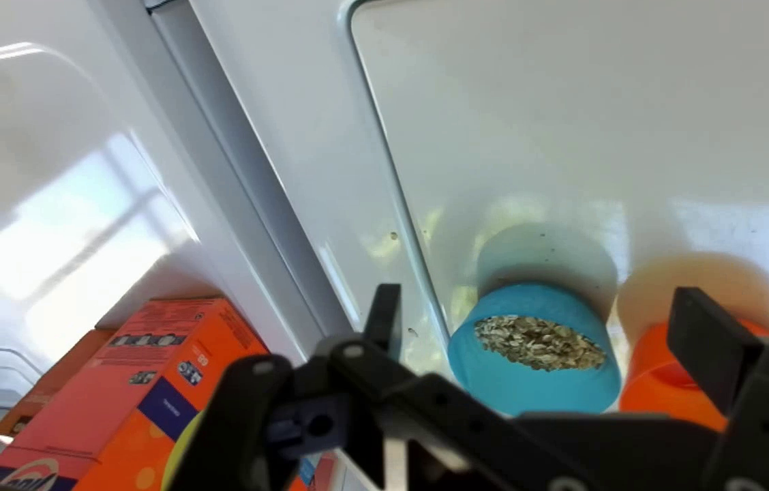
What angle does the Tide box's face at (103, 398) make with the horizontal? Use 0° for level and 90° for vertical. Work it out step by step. Normal (right, down, forward): [-0.35, -0.77, -0.53]
Up: [-0.32, 0.62, -0.72]
Result: 89 degrees
